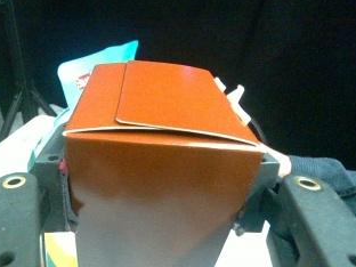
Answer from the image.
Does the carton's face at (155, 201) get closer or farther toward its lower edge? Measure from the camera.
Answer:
Farther.
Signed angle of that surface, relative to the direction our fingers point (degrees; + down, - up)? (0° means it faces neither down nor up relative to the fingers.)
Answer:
12
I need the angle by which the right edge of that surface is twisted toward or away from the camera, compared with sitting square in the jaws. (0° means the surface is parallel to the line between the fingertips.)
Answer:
Toward the camera by 3 degrees.
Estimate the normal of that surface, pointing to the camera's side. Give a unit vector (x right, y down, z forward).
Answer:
[0.14, 0.50, -0.85]
